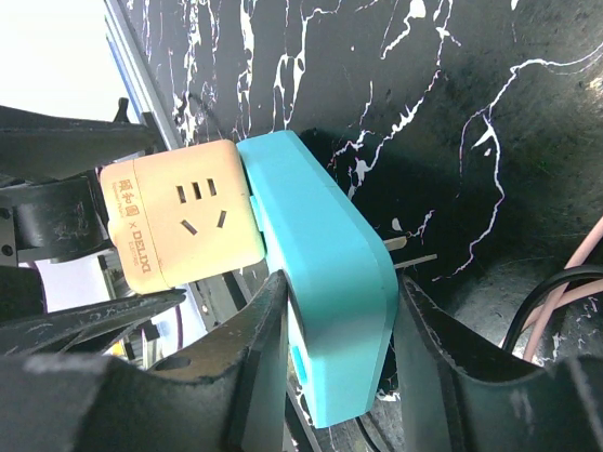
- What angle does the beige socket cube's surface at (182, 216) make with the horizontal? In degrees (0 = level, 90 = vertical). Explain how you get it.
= Normal (right, down, forward): [0.09, -0.12, -0.99]
Up: [-0.86, 0.22, -0.46]
Result: 69 degrees
